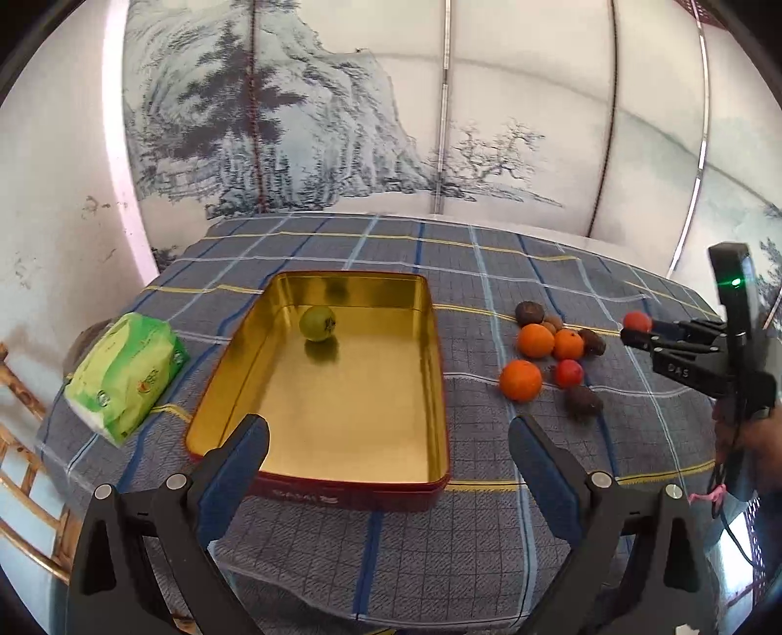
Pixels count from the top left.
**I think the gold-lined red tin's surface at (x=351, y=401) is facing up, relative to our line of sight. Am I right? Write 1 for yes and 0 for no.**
1

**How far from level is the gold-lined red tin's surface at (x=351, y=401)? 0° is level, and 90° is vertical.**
1°

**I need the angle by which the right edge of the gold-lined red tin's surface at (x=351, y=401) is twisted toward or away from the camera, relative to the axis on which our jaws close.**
away by 1°

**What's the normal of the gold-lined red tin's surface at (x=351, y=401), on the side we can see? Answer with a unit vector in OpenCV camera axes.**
(0.04, -0.79, -0.61)

